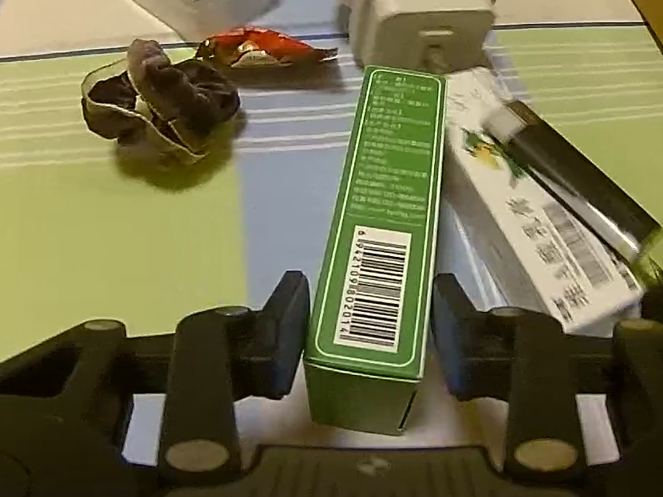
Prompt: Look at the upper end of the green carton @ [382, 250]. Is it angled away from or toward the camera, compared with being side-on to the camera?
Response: Away

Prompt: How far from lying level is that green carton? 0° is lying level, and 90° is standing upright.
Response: 5 degrees

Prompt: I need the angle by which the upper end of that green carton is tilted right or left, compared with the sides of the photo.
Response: Right by 9 degrees

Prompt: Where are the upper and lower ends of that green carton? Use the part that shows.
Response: [409, 70] and [354, 429]

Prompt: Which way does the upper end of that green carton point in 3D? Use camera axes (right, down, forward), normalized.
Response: x=0.18, y=-0.81, z=0.55

